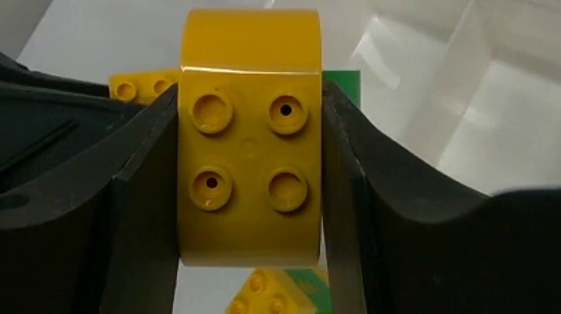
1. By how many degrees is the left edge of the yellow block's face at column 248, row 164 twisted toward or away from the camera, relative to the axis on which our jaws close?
away by 1°
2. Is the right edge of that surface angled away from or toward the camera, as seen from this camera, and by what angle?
toward by 4°
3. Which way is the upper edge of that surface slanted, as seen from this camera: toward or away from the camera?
toward
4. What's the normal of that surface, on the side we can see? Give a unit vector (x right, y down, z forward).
x=-0.01, y=0.16, z=-0.99
